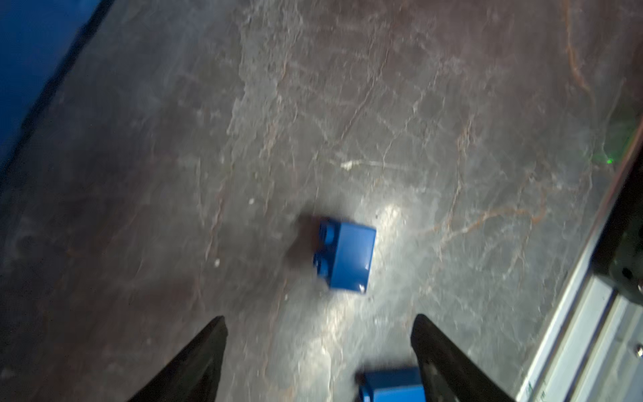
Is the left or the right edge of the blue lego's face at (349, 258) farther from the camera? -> The right edge.
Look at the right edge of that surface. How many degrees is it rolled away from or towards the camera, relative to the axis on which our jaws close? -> 9 degrees away from the camera.
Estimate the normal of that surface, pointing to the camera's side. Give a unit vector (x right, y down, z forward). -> [0.18, 0.02, -0.98]
